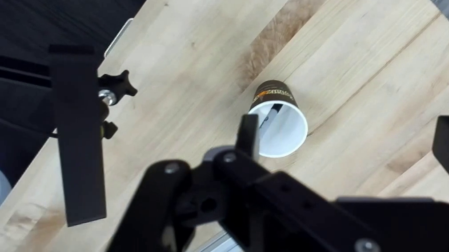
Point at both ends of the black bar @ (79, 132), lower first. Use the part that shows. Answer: (88, 221) and (70, 46)
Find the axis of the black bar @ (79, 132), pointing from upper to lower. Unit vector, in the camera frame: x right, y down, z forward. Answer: (-0.02, 0.93, 0.37)
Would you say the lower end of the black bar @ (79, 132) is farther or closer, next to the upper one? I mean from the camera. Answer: Farther
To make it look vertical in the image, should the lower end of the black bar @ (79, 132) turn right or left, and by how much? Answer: Turn it 6° left
